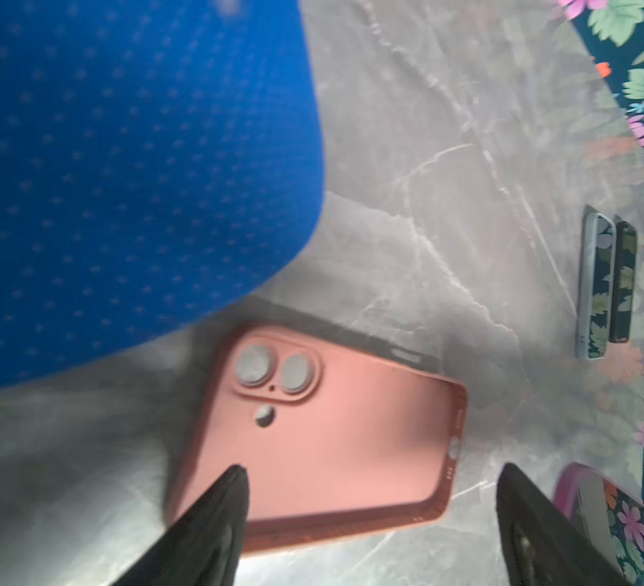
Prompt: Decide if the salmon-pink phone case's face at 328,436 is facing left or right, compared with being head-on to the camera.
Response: Right

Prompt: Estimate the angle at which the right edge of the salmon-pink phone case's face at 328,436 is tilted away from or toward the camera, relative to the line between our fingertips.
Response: Away by 40 degrees

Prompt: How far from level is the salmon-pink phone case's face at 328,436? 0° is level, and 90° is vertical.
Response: 1 degree

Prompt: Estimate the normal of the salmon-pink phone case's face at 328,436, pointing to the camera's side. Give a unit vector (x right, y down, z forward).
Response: [0.52, 0.04, -0.85]

